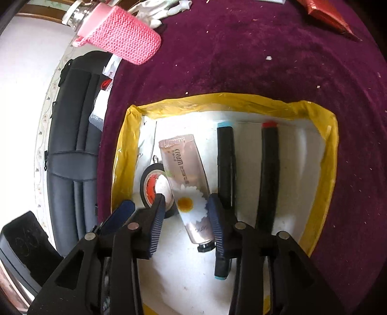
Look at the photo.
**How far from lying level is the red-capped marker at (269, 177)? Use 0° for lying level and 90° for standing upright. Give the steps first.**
Ends: upper (268, 122); lower (263, 232)
Axis, lower to upper (right, down, forward): x=0.03, y=-1.00, z=0.06
Up: x=-0.52, y=-0.10, z=-0.85
Result: 2 deg

